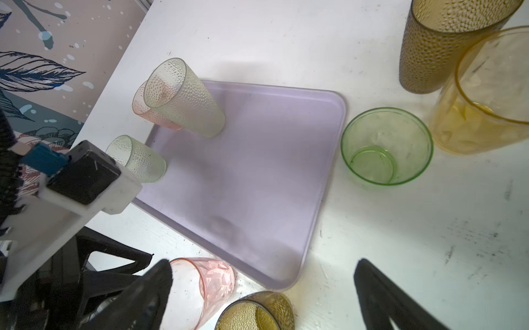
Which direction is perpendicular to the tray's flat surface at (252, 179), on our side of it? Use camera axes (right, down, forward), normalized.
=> (-0.36, -0.30, -0.88)
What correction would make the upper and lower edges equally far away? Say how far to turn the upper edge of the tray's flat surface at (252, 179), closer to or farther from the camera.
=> Turn it closer to the camera by 15 degrees.
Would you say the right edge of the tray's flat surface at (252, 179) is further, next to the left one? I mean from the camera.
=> Nope.
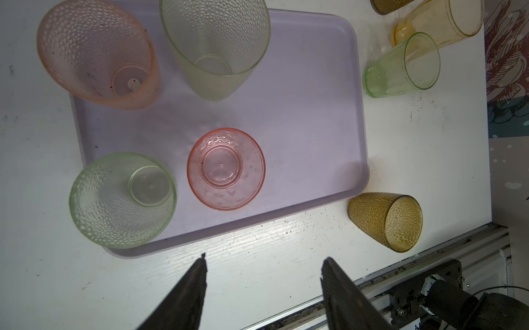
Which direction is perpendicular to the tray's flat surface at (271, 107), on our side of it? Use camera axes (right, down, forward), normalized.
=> (0.31, 0.05, -0.95)
